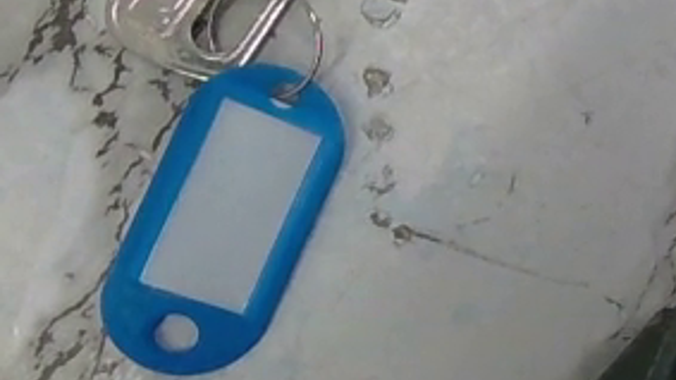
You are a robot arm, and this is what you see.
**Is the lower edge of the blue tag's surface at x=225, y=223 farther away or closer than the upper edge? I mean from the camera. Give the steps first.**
Normal (right, down, forward): [-0.04, 0.11, -0.99]
Result: farther away

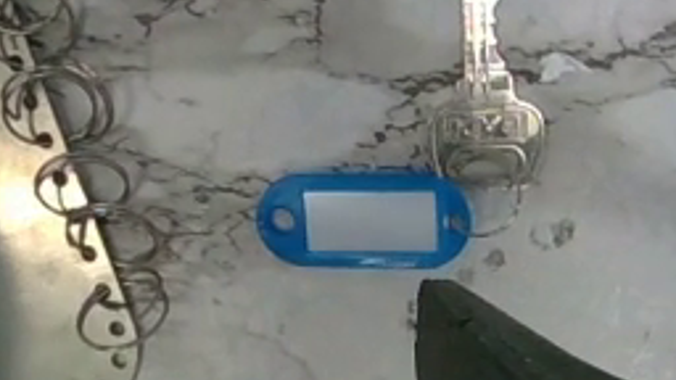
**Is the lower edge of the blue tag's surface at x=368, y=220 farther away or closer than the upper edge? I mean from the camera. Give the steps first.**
Normal (right, down, forward): [-0.20, 0.21, -0.96]
Result: farther away

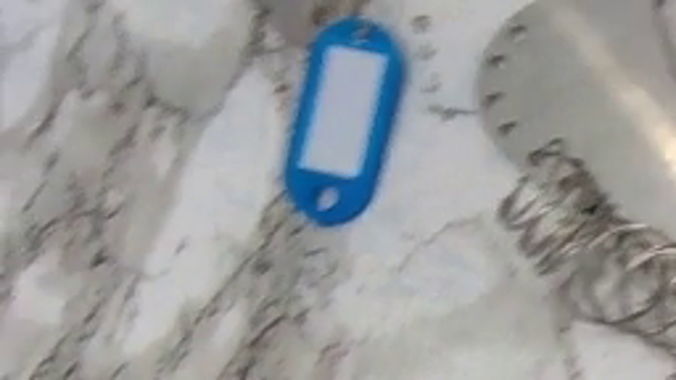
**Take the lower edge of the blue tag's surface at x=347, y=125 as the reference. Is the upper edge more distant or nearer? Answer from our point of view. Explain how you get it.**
Normal (right, down, forward): [-0.47, -0.37, -0.80]
Result: more distant

